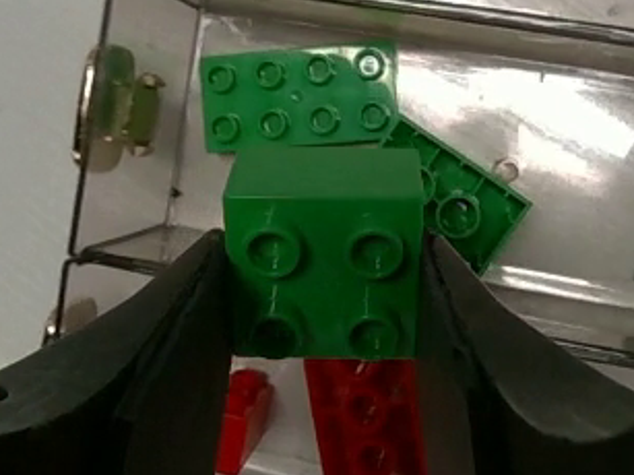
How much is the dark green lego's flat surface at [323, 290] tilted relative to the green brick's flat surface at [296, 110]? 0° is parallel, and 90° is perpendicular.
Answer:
21 degrees
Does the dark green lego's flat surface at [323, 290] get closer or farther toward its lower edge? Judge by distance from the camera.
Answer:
Farther
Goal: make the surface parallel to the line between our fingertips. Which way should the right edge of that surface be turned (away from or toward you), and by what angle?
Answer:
Turn it 1 degree toward me
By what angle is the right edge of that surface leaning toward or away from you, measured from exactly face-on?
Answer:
2 degrees toward me
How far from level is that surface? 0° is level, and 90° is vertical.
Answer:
20 degrees
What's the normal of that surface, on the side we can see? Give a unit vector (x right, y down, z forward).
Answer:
x=-0.04, y=0.42, z=-0.91
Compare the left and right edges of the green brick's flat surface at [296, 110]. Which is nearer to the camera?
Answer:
The right edge
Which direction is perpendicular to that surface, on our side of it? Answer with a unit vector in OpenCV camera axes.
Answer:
x=-0.19, y=0.11, z=-0.98
